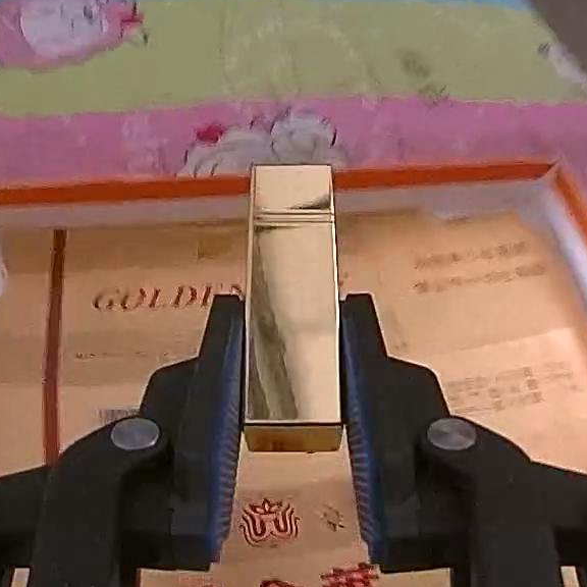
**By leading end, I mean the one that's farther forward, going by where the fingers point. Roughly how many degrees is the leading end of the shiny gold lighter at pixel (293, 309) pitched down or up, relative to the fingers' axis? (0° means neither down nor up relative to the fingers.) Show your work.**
Ends: upper (288, 165); lower (298, 453)
Axis, lower to upper (right, down, forward): x=-0.03, y=-0.94, z=0.34
Fingers: x=-0.01, y=-0.48, z=0.88
Result: 41 degrees up

